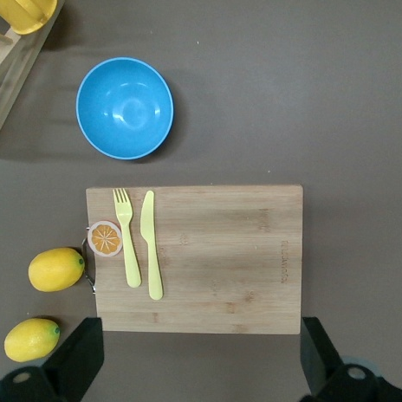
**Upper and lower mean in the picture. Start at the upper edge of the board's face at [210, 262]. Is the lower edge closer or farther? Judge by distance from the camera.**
farther

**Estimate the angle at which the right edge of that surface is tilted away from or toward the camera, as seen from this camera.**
7° toward the camera

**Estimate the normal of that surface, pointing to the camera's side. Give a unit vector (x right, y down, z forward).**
[-0.13, 0.17, -0.98]

